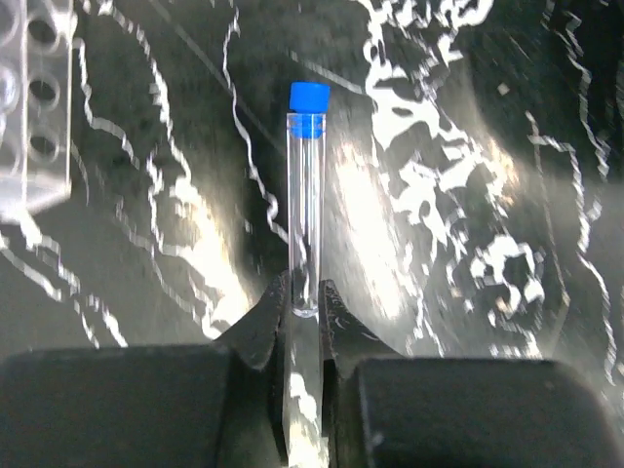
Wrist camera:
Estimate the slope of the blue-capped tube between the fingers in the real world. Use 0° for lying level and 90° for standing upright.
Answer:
2 deg.
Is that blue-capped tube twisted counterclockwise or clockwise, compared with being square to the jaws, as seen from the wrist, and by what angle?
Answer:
0 deg.
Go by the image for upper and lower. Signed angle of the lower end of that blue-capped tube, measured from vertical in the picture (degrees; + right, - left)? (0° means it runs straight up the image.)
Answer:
0
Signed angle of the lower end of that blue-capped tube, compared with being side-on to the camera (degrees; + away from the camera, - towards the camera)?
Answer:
17
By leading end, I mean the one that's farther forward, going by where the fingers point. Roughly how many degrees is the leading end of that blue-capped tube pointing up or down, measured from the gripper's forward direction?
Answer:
61 deg up.
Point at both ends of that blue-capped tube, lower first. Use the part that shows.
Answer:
(304, 316) and (306, 82)
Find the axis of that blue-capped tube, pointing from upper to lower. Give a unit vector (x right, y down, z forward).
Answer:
x=-0.01, y=0.94, z=0.35
